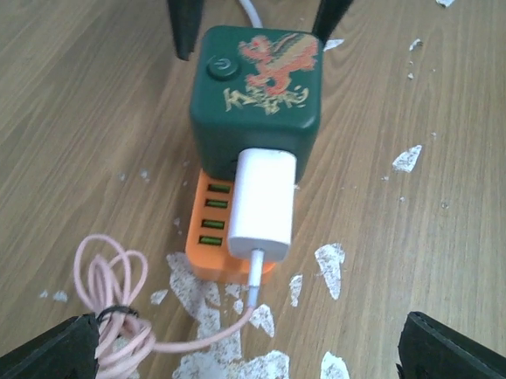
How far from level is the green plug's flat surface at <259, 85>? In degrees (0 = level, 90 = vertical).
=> 2°.
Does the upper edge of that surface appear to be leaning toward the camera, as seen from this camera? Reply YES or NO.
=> NO
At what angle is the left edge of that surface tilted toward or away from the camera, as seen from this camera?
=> 2° toward.
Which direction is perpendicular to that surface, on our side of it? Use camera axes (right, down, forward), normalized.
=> [0.01, -0.42, -0.91]
